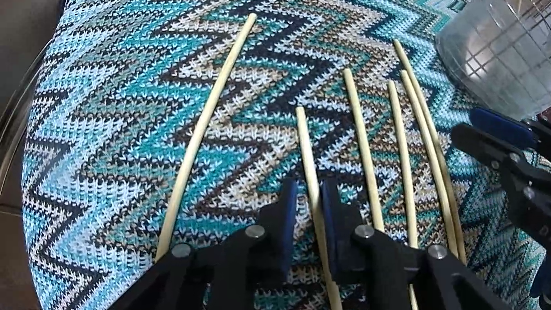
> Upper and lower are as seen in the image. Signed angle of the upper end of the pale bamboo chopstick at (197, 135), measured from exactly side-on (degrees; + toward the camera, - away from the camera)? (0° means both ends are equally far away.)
-18
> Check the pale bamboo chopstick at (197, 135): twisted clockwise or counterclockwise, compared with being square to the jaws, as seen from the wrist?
Clockwise.
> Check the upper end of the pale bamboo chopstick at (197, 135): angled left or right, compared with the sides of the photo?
Right.
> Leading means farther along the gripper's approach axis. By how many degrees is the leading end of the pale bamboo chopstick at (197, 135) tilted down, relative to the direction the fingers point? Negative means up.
-50
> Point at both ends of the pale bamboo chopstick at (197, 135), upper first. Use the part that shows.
(255, 14) and (160, 262)
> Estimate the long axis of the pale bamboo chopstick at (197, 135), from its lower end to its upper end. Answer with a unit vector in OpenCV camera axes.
[0.26, -0.93, 0.25]
